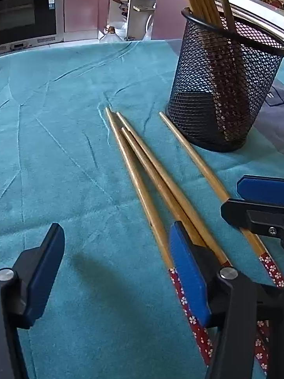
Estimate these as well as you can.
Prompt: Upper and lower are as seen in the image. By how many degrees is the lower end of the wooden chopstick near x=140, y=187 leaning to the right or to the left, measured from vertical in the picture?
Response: 23° to the right.

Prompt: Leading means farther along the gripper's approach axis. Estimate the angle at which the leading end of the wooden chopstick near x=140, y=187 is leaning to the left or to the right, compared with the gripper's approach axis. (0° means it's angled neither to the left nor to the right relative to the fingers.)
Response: 18° to the left.

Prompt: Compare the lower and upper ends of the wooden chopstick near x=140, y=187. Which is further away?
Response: The upper end.

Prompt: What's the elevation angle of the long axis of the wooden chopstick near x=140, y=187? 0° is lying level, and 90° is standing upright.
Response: 2°.

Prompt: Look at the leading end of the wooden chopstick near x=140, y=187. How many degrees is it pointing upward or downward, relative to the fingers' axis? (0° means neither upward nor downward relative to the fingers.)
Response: 33° upward.

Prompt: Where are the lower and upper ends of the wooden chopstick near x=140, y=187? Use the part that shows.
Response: x=173, y=267 and x=105, y=107

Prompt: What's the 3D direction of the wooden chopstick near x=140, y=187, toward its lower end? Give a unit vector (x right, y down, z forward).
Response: (0.34, 0.78, -0.52)

